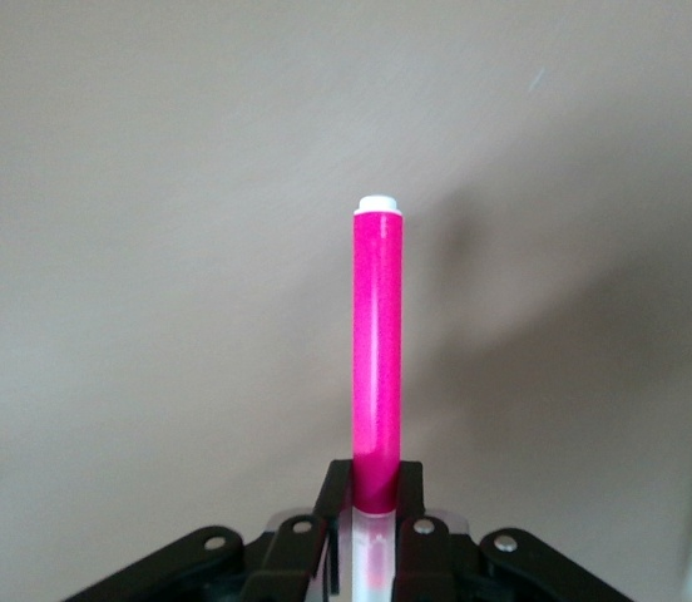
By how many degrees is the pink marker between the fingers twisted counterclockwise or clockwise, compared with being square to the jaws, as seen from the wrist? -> clockwise by 2 deg
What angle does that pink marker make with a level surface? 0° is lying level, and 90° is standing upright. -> 11 deg
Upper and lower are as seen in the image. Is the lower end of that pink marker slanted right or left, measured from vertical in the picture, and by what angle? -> left by 1 deg
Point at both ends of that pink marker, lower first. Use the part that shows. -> (376, 513) and (379, 196)
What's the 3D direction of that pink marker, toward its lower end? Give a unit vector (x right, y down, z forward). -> (-0.01, 1.00, 0.06)
